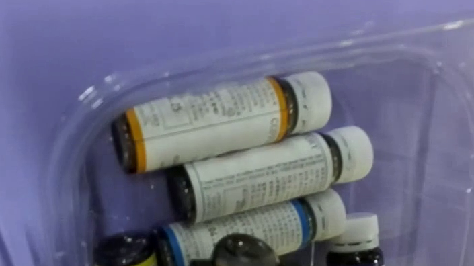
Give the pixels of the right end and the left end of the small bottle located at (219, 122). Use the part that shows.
(331, 96) and (114, 147)

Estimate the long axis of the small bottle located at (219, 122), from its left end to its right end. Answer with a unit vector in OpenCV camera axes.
x=0.91, y=-0.20, z=0.36

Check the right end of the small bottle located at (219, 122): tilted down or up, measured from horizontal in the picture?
Up.

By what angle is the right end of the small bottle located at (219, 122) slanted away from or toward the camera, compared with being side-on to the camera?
21° away from the camera.

